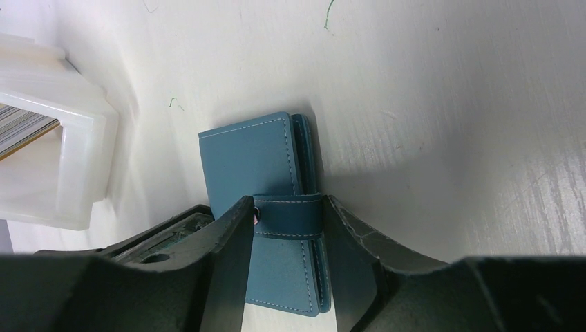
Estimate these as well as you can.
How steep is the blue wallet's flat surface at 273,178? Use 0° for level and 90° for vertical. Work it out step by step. Normal (right, down, forward): [-0.55, 0.10, -0.83]
Up: [-0.57, 0.13, -0.81]
Result: 3°
